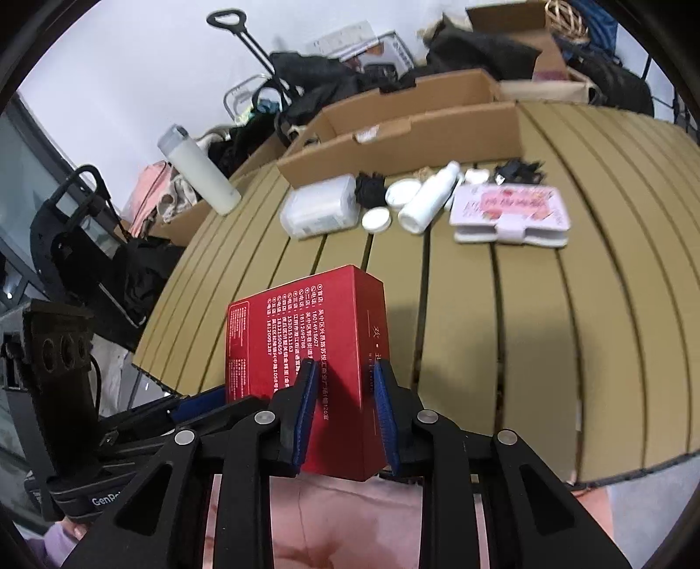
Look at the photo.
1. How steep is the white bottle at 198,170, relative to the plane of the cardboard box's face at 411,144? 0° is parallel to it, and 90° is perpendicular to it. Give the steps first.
Ends: upper 165,132; lower 232,208
Axis, lower to upper (right, down, forward): [-0.40, -0.55, -0.73]
Other normal: [-0.21, 0.82, -0.53]
Result: 1°
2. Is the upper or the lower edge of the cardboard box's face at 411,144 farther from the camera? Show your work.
Normal (right, down, forward): [-0.21, 0.82, -0.53]
Result: Lower
